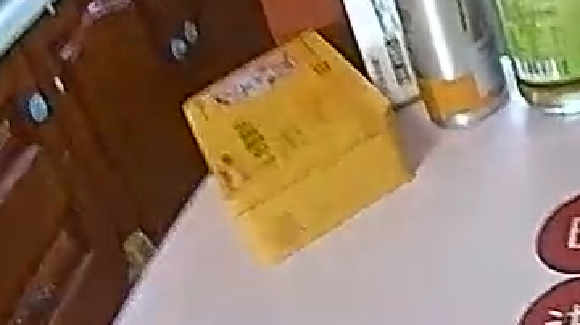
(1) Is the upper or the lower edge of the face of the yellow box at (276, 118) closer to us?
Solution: lower
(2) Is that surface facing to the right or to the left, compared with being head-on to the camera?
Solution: left
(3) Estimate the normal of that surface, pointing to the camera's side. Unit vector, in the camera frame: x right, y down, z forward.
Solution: [-0.39, -0.81, -0.44]
